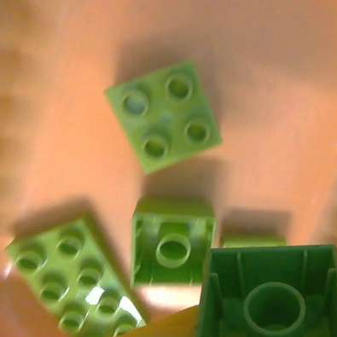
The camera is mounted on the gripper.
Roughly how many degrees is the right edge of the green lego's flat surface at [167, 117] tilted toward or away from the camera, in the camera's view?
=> toward the camera by 2°
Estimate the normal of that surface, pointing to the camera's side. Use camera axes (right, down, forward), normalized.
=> (-0.03, 0.22, -0.98)
